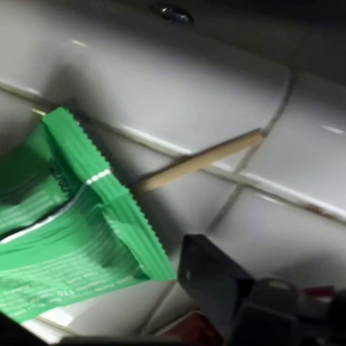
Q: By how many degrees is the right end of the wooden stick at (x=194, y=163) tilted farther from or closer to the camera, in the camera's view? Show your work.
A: Ends: right (x=262, y=132); left (x=135, y=190)
Axis, left to right (right, down, forward): (0.90, -0.44, -0.09)
Result: closer to the camera by 2 deg
